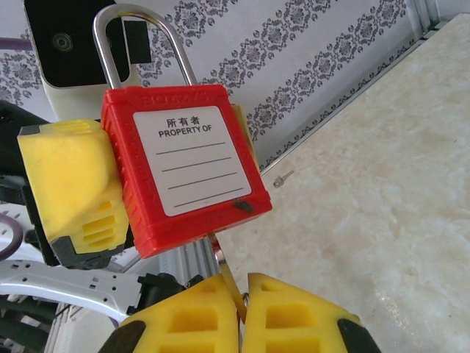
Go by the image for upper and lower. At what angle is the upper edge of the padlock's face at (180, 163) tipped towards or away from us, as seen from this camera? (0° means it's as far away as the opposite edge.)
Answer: 21° away.
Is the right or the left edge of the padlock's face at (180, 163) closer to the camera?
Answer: Left.
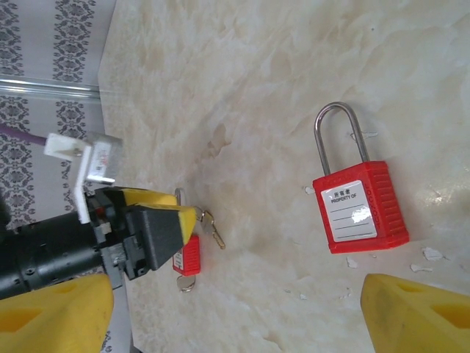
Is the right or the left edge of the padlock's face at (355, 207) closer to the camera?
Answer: Right.
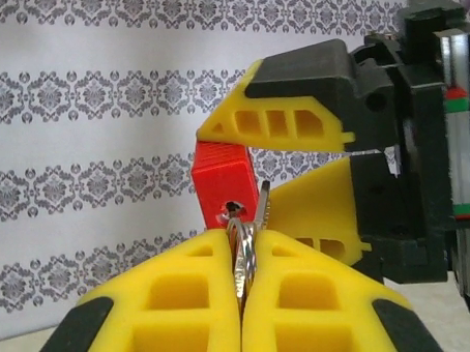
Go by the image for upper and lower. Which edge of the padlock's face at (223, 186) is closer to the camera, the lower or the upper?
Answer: Upper.
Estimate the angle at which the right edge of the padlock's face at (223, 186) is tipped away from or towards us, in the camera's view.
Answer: 4° towards.
